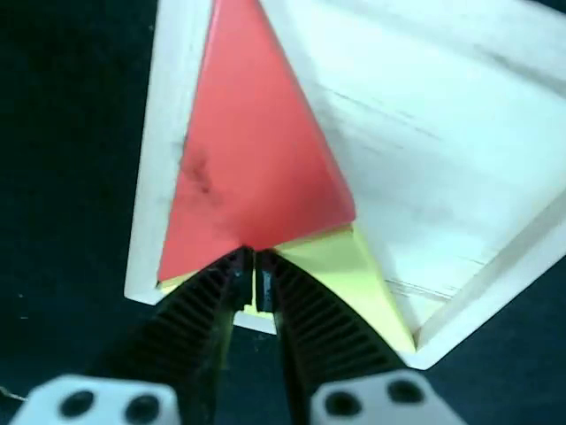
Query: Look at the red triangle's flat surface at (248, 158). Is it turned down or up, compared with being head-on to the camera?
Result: down
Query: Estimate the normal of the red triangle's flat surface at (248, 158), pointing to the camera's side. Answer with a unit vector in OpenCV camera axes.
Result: (-0.07, 0.65, -0.76)
